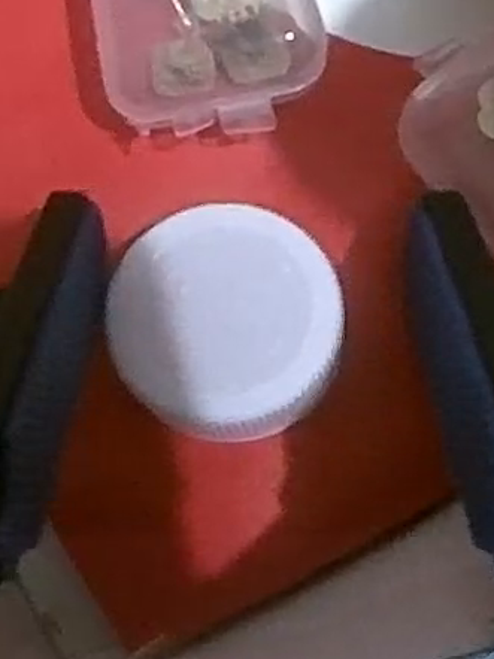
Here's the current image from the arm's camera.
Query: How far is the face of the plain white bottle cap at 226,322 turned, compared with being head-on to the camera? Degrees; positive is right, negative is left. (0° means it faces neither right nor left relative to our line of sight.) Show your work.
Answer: Normal (right, down, forward): [-0.05, -0.16, -0.99]
Result: -4
